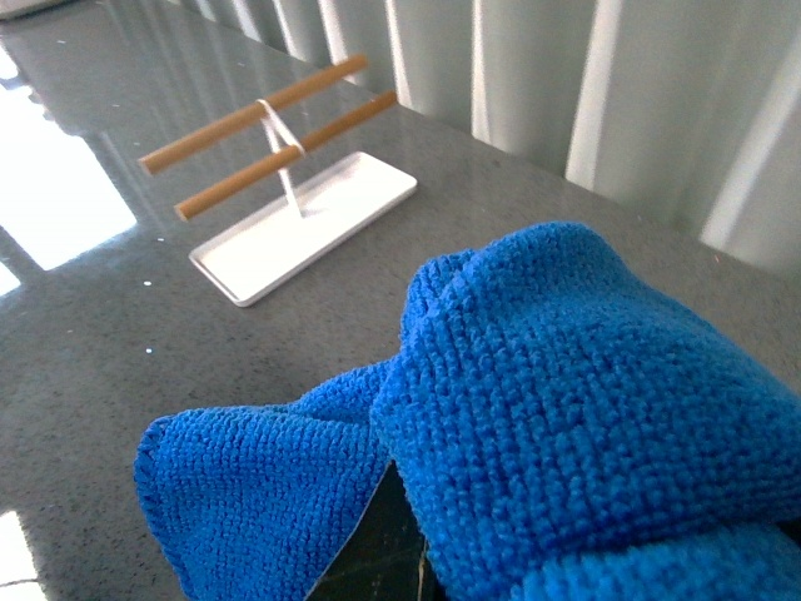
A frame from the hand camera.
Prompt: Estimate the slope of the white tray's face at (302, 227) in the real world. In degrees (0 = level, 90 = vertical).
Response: 0 deg

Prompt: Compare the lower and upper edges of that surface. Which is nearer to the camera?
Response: lower

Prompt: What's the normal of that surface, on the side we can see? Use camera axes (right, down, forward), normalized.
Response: (-0.11, -0.67, -0.74)

